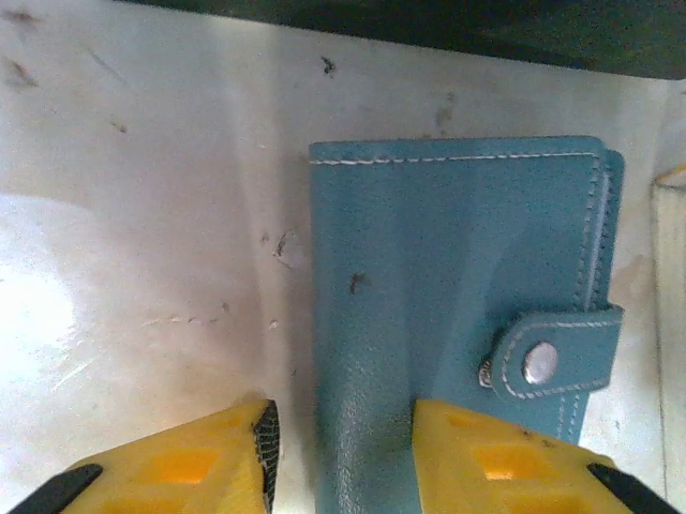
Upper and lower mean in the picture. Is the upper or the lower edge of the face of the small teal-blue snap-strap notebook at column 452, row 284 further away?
The lower edge.
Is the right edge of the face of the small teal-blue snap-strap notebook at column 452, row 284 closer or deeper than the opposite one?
Deeper.
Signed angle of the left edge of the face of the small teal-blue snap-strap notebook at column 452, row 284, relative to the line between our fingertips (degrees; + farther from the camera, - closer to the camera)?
-14
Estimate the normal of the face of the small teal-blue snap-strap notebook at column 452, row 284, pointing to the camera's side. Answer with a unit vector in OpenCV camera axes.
x=0.23, y=0.24, z=-0.94
